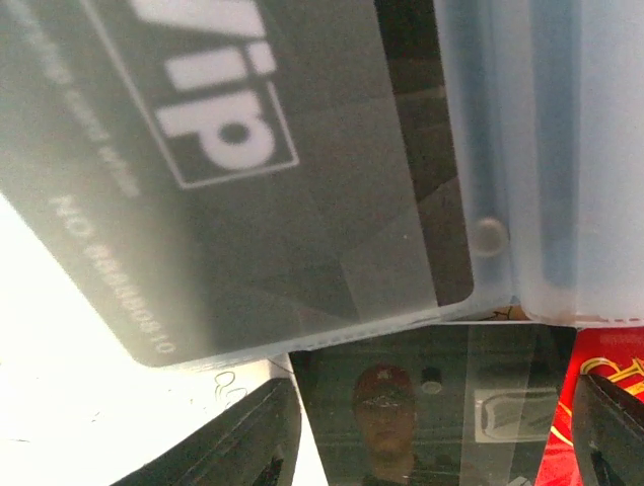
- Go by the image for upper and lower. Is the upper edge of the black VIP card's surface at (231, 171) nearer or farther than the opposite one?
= nearer
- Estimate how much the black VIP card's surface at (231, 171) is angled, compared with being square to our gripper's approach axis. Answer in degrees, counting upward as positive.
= -7
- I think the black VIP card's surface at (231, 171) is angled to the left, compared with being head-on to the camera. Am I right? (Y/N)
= Y
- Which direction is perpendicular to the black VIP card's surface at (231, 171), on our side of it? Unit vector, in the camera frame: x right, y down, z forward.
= x=-0.09, y=0.52, z=-0.85
